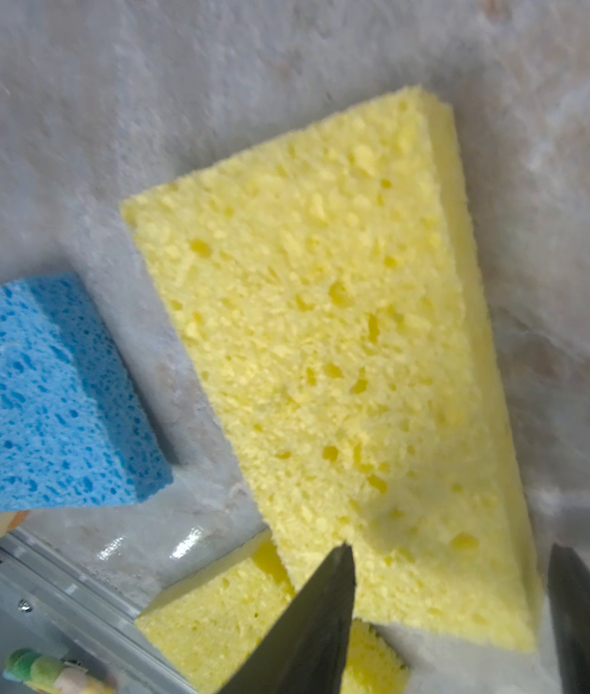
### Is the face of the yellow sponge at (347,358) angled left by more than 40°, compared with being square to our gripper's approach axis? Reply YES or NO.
NO

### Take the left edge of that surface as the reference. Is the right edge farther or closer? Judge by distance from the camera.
closer

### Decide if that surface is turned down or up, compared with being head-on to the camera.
down

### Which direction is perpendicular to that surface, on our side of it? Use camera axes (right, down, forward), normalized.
(-0.62, 0.39, -0.68)

